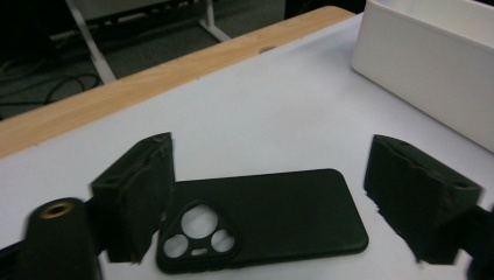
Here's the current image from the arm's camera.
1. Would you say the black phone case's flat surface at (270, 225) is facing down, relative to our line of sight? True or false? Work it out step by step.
Normal (right, down, forward): [0.01, -0.66, -0.75]
Result: False.
